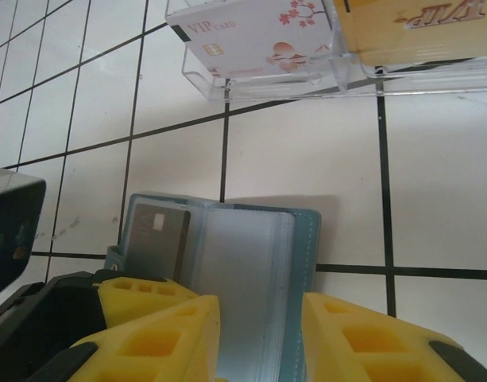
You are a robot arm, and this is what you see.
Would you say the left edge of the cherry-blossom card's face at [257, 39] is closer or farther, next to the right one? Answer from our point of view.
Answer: farther
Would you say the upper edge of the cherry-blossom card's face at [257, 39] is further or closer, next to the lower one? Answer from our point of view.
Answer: closer
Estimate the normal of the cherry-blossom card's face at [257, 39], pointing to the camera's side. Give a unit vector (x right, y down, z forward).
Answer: x=-0.26, y=0.93, z=-0.27
